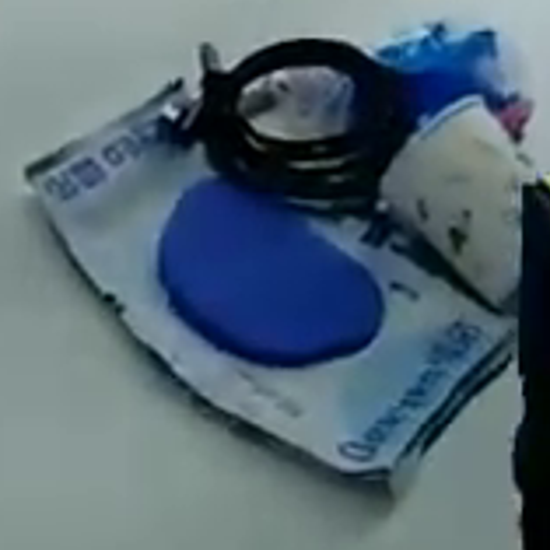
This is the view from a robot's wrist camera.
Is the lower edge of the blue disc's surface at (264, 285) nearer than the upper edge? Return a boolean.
true
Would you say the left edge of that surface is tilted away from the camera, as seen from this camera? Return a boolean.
false
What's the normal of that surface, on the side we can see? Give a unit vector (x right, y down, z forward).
x=0.20, y=-0.57, z=-0.80
